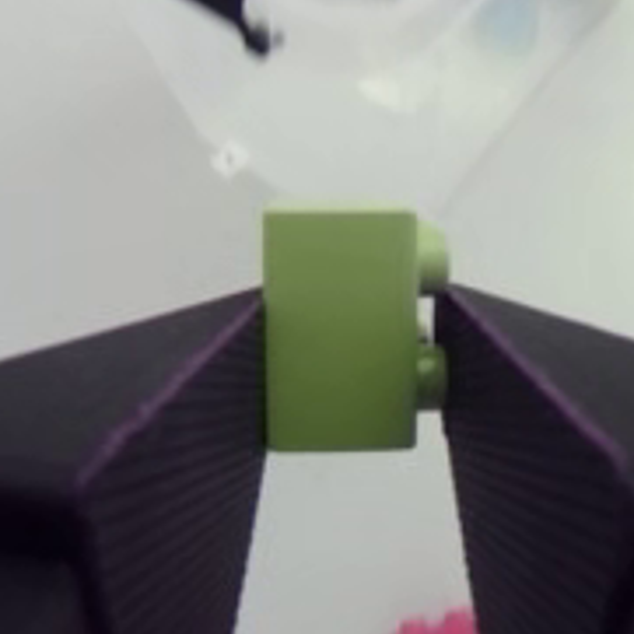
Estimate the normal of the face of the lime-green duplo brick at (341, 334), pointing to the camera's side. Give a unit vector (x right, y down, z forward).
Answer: [-0.02, 0.14, -0.99]
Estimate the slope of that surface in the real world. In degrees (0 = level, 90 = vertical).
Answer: 33 deg
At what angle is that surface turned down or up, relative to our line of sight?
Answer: 9 deg down
